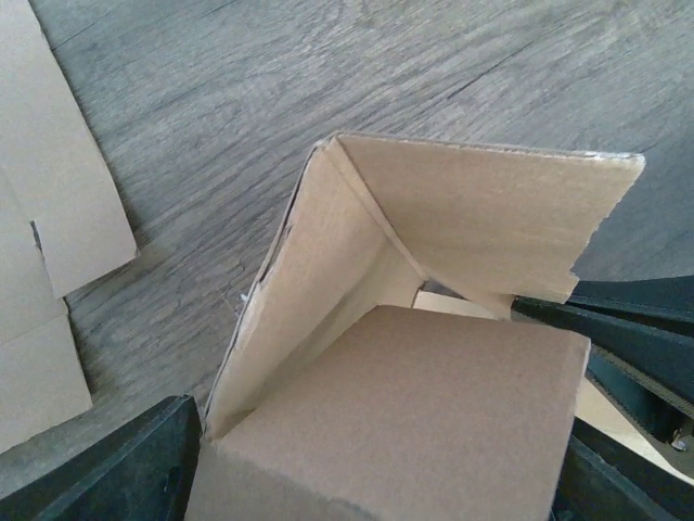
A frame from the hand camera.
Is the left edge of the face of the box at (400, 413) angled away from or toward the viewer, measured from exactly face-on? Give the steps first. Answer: Normal (right, down, forward): [-0.16, -0.91, -0.38]
Result: Away
